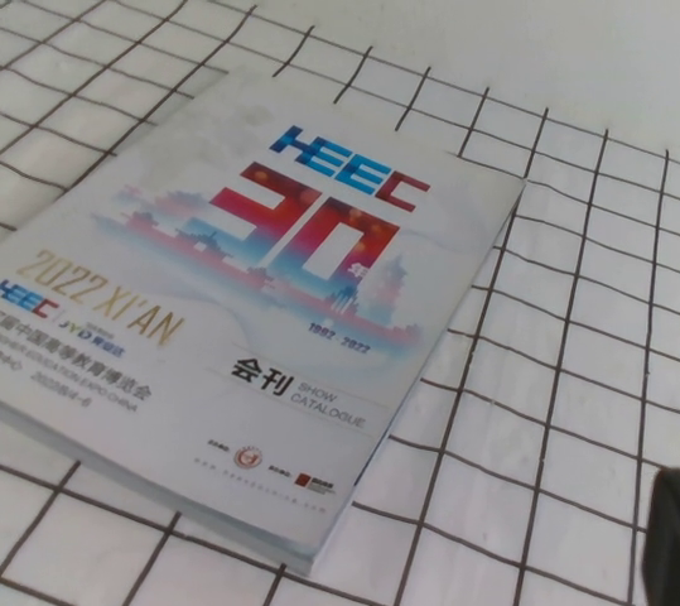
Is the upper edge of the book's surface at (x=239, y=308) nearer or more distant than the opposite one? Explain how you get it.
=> Normal (right, down, forward): x=0.16, y=-0.68, z=-0.72
Result: more distant
